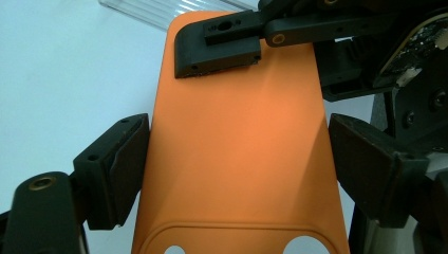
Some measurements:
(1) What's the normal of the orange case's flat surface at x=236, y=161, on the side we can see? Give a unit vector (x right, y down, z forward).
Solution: (0.03, -0.36, -0.93)
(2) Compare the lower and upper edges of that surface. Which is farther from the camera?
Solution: upper
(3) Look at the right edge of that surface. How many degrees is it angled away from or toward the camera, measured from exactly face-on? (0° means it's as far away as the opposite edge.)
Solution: 5° away
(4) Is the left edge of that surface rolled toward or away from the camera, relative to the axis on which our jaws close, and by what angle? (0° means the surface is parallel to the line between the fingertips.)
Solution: 2° toward
